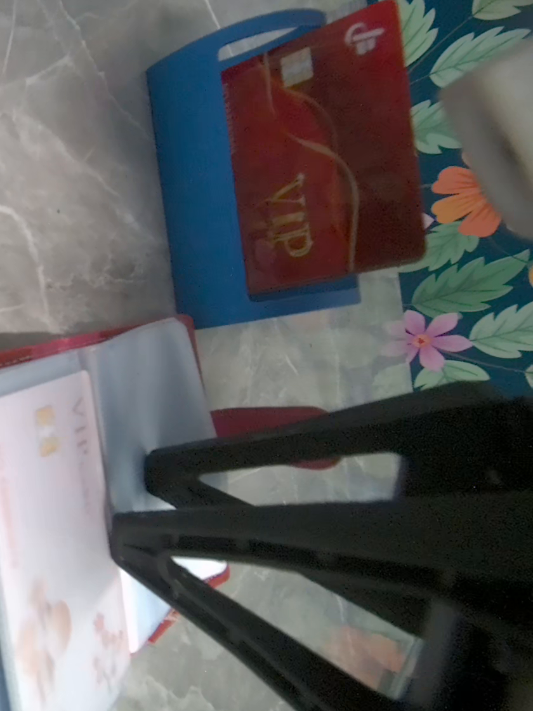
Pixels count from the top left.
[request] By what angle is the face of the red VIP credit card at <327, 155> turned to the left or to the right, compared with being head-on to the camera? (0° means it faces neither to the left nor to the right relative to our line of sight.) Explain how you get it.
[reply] Normal (right, down, forward): (0.19, 0.07, -0.98)
Result: to the right by 14°
